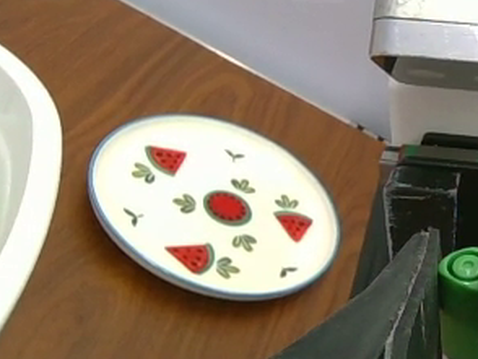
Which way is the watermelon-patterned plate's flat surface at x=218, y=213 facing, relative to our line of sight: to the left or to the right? To the right.
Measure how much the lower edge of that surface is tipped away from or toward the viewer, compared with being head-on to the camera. 45 deg toward the viewer.
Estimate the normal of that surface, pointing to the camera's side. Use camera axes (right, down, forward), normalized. (0.35, -0.70, -0.62)
